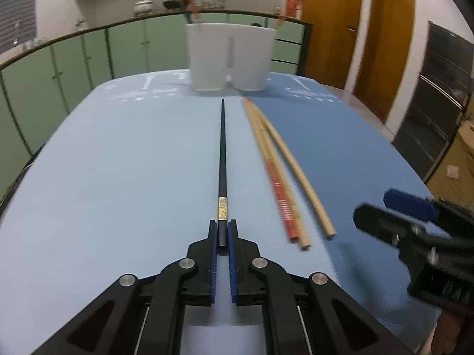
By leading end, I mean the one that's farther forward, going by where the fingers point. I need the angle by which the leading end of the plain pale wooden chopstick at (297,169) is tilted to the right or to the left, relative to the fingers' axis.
Left by 11°

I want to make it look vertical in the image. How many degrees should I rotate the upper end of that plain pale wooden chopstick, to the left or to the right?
Turn it right by 31°

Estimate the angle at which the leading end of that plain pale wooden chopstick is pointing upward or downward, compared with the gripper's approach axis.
Up by 30°

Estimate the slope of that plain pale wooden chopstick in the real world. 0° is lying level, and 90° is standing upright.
0°

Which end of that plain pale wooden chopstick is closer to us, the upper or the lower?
Lower

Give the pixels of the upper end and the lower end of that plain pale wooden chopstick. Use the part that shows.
(255,106) and (332,236)

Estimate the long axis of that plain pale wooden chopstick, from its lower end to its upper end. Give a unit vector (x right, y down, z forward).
(-0.22, -0.71, 0.67)

